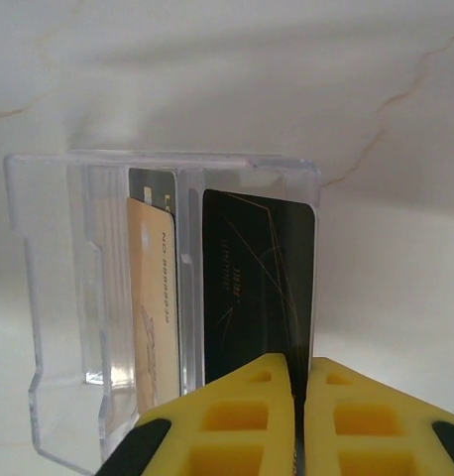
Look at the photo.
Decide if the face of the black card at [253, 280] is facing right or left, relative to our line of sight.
Left.
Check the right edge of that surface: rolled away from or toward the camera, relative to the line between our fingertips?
Toward.
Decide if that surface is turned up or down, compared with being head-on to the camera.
Down.
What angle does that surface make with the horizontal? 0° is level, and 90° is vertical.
27°.
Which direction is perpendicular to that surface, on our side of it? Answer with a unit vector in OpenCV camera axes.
(-0.75, 0.10, -0.65)
